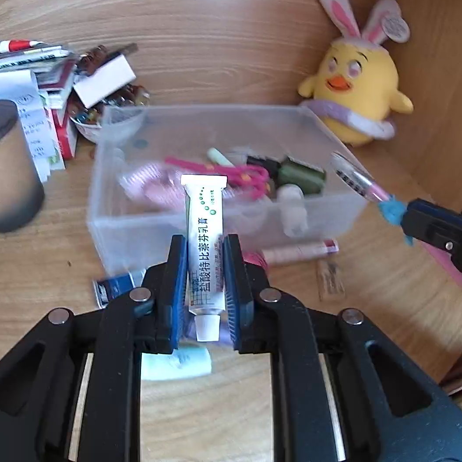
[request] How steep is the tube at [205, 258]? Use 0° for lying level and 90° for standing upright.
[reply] 30°.
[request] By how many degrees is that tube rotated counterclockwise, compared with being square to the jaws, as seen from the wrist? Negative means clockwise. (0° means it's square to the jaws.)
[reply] 1
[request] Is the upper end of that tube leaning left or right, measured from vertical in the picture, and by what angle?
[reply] Left by 1°.
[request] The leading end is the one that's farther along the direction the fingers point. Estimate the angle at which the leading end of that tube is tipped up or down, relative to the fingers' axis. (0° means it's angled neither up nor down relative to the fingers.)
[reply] Up by 56°.
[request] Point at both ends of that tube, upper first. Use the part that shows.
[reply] [204, 174] and [207, 342]
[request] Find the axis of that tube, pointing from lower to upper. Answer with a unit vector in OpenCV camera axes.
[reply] (-0.04, -0.99, 0.11)
